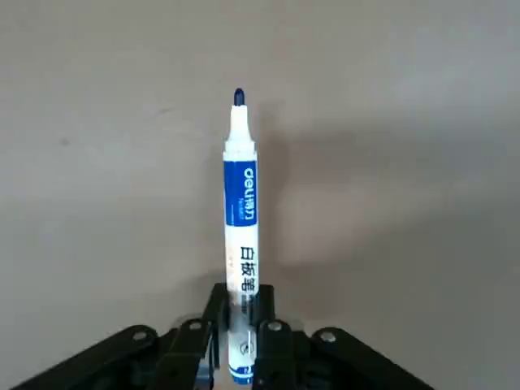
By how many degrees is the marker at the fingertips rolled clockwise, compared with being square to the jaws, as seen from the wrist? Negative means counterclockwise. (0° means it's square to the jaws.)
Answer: 0
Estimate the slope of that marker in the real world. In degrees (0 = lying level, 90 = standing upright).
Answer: 2 degrees
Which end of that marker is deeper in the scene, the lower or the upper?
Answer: the lower end
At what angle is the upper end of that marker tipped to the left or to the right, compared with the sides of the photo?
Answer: to the left by 1 degree
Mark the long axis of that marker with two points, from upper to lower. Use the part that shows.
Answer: (239, 88) and (243, 384)
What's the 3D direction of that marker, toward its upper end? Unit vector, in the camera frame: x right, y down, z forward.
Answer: (0.00, -0.99, -0.16)
